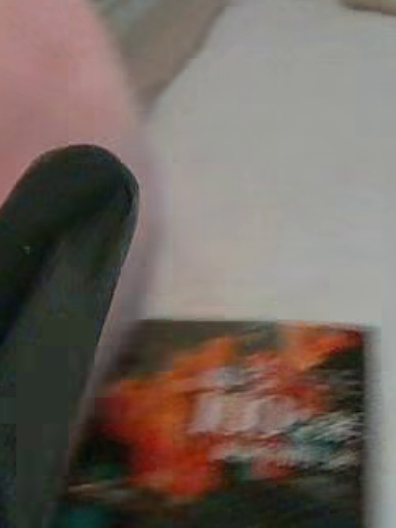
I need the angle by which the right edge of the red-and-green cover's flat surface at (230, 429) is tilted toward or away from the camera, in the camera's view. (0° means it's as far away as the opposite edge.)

Toward by 5 degrees

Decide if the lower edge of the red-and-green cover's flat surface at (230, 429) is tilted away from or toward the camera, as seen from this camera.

Toward

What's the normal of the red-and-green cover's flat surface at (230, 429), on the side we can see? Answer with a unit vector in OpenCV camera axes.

(-0.09, -0.80, -0.59)

